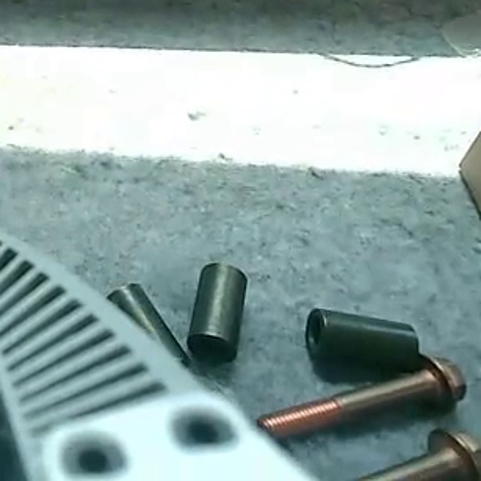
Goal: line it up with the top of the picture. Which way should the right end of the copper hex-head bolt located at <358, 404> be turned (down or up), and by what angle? turn it down by 15°
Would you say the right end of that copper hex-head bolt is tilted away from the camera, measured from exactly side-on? yes
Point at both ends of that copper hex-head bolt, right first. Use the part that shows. <463, 376> and <259, 429>
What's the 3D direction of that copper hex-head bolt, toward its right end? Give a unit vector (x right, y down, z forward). [0.88, -0.22, 0.42]
